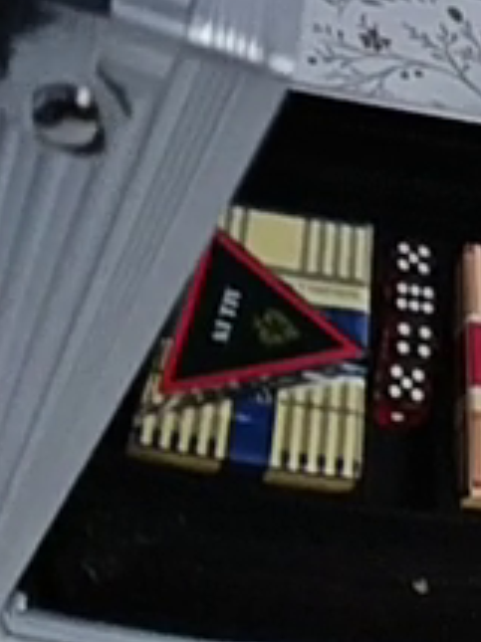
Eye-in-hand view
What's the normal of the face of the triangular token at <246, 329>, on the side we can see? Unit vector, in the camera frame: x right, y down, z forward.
[0.16, -0.50, -0.85]

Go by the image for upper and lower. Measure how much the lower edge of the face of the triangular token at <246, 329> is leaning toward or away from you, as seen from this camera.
Toward me by 30°.

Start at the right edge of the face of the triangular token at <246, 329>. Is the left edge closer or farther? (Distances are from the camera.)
Closer.

